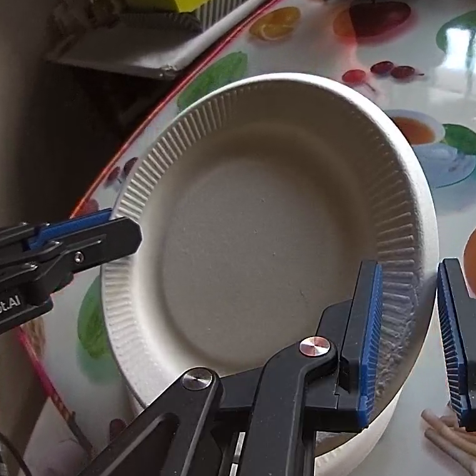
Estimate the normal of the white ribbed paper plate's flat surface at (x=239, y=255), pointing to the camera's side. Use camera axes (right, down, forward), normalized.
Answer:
x=-0.54, y=-0.23, z=-0.81
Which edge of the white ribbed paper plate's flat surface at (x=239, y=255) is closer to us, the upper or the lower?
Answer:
the lower edge
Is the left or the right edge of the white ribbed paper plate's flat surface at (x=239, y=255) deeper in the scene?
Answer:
the left edge
